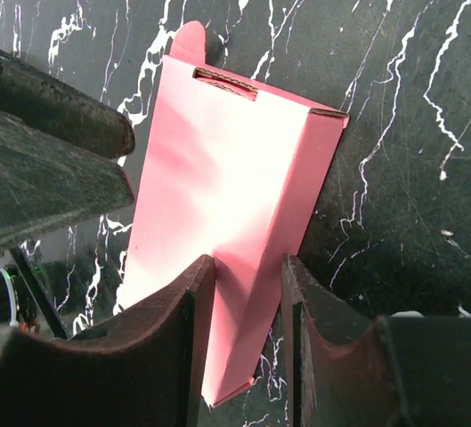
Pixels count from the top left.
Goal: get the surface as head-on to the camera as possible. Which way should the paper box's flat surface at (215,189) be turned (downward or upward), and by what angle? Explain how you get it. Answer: Normal (right, down, forward): (-0.67, 0.09, -0.74)
Result: Turn it up by 3 degrees.
